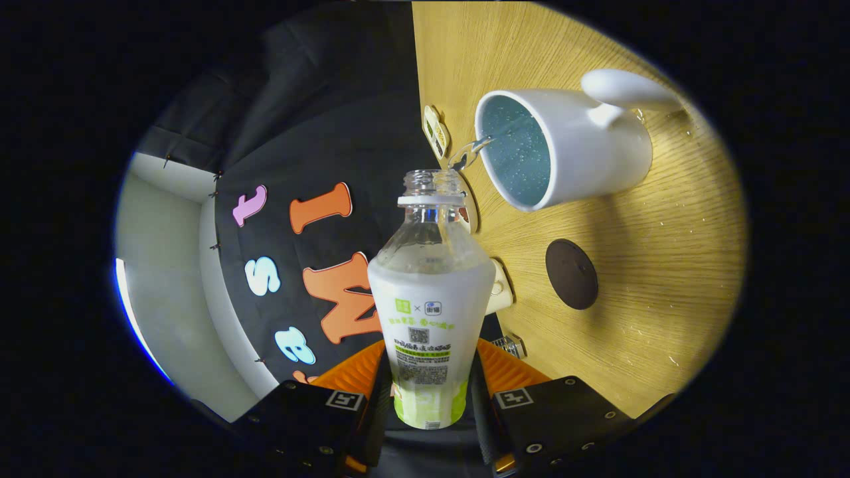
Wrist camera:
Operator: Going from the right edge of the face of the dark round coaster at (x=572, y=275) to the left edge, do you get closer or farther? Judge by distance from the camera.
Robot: farther
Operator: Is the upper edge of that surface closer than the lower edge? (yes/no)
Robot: yes
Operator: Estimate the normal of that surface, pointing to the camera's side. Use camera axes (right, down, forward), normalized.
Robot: (-0.96, 0.28, -0.08)
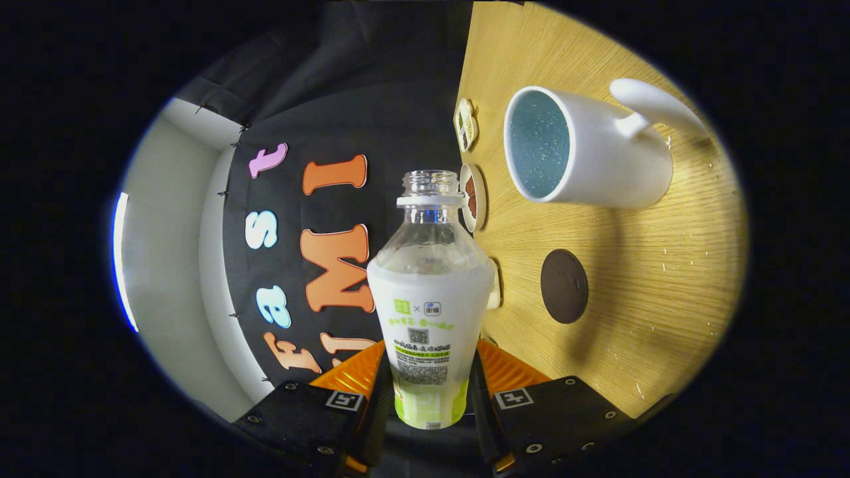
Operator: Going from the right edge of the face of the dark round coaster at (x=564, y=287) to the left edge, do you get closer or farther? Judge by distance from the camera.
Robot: farther
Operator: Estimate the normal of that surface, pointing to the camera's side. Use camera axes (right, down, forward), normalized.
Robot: (-1.00, 0.05, -0.06)
